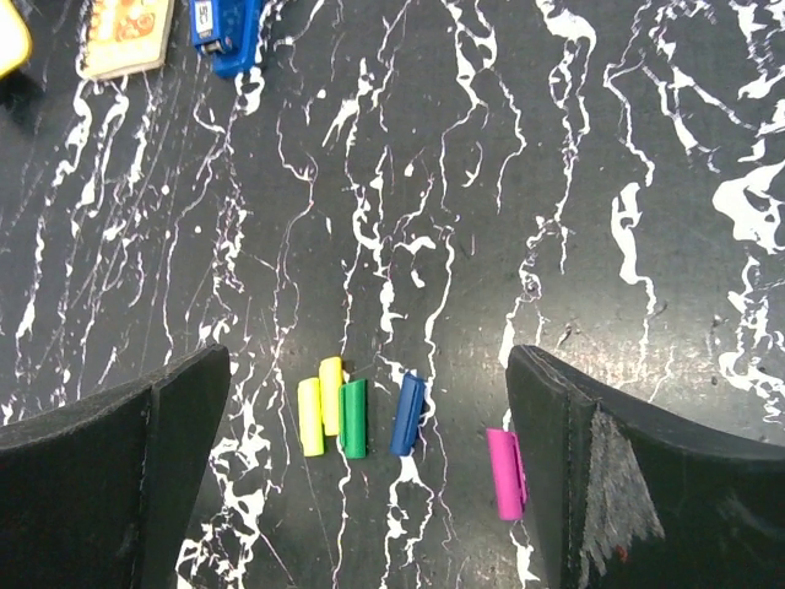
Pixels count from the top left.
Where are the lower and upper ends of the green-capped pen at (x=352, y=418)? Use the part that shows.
(x=353, y=458) and (x=351, y=379)
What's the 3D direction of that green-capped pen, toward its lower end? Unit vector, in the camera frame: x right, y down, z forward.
(0.03, 0.98, -0.17)
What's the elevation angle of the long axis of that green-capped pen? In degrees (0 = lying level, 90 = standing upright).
4°
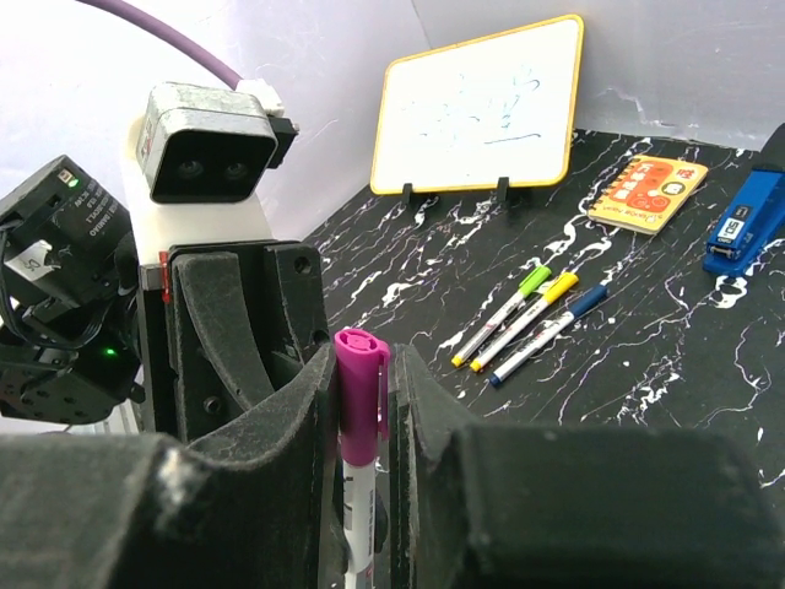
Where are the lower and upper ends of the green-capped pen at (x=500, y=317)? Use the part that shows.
(x=454, y=365) and (x=546, y=267)
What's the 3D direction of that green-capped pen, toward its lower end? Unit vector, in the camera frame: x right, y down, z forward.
(-0.70, 0.68, -0.22)
